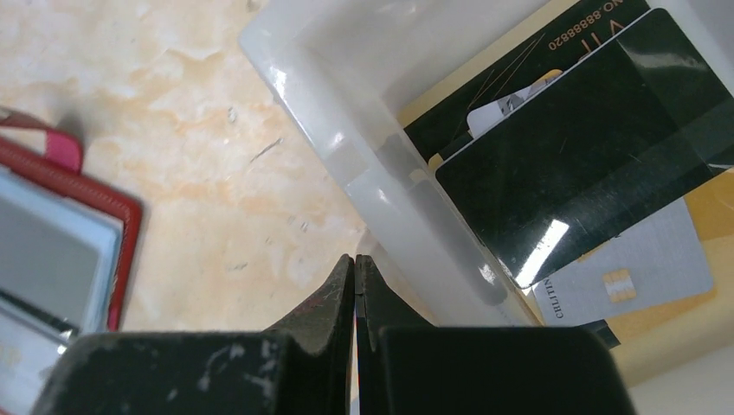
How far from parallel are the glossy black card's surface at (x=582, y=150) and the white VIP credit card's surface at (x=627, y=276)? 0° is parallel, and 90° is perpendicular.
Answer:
6 deg.
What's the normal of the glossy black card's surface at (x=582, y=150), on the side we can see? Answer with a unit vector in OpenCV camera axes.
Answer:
x=-0.25, y=0.18, z=-0.95
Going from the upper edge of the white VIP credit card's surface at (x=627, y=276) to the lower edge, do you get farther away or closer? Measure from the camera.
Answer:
Farther away.
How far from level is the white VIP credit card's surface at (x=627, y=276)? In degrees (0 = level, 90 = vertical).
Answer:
7 deg.
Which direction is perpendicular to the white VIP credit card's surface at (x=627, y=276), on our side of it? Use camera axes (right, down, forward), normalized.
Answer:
x=-0.17, y=0.25, z=-0.95
